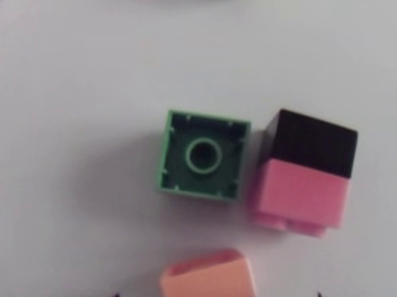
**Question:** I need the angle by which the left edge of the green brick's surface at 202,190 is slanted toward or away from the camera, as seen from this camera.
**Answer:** 5 degrees away from the camera

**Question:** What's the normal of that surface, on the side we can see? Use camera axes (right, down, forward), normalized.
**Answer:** (-0.10, -0.17, -0.98)

